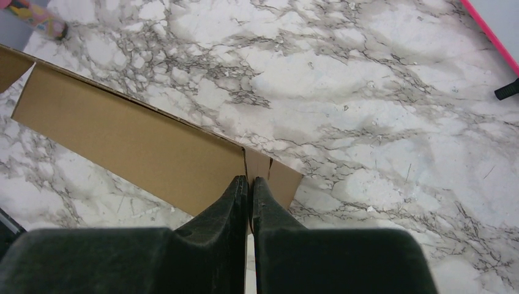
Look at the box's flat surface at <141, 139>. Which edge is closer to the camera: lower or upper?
Lower.
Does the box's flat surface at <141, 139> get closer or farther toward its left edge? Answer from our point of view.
Farther.
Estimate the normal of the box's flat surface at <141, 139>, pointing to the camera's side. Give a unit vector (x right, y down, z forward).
[-0.31, -0.10, -0.95]
